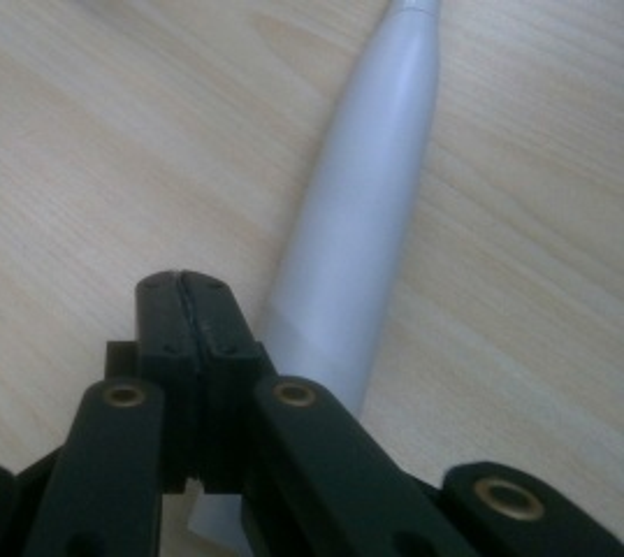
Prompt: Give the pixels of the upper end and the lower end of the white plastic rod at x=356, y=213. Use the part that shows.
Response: x=420, y=0 and x=301, y=394

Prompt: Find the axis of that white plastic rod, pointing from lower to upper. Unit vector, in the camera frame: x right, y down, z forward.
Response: [0.26, -0.85, 0.46]

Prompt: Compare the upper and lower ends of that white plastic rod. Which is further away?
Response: upper

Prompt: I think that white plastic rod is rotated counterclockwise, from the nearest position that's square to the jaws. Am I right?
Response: no

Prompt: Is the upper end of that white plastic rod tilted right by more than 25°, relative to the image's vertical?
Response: no

